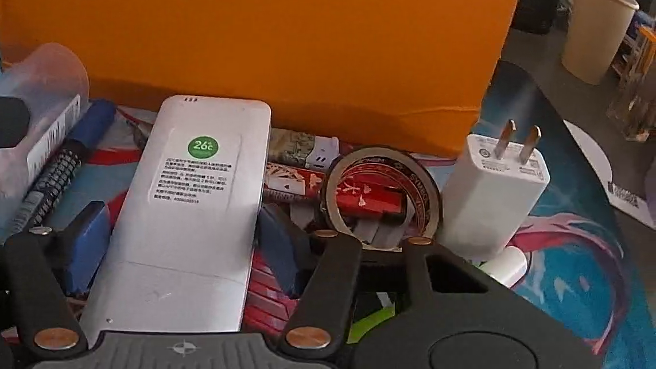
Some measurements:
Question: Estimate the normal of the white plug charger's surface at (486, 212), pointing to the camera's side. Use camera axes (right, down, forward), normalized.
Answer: x=-0.10, y=0.66, z=-0.74

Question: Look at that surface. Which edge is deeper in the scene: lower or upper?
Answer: The lower edge.

